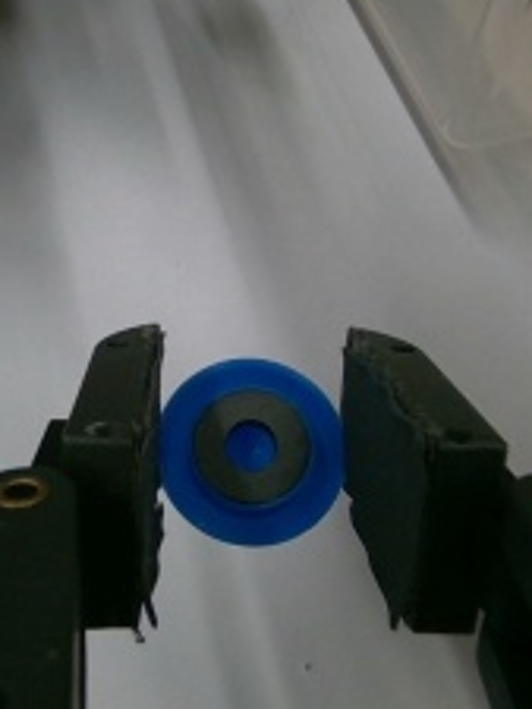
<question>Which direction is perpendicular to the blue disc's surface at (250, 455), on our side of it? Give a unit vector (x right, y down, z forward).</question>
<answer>(0.11, -0.34, -0.93)</answer>
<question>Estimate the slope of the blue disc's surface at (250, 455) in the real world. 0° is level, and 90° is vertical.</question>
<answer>8°</answer>
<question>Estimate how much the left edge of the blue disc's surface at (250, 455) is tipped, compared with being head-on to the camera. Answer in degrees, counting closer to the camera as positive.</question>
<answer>5</answer>
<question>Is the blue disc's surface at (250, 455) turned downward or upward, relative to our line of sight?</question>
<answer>Up</answer>
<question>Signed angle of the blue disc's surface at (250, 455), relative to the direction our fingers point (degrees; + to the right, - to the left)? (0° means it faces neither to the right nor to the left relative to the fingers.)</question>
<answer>-1</answer>
